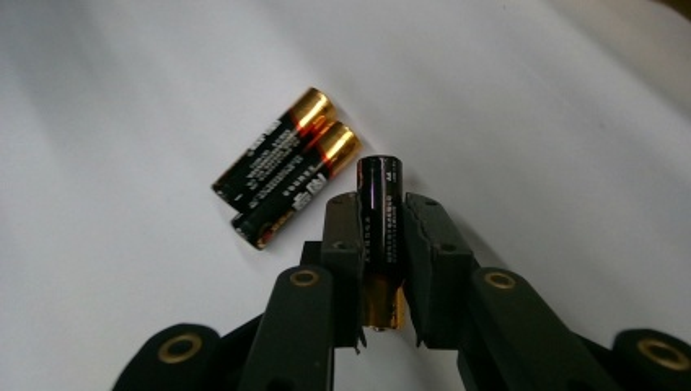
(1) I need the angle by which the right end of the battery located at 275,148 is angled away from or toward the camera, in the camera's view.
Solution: 7 degrees away from the camera
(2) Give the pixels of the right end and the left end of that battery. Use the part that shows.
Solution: 326,97 and 223,199
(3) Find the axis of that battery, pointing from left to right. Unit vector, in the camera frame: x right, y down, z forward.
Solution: (0.68, -0.72, 0.15)
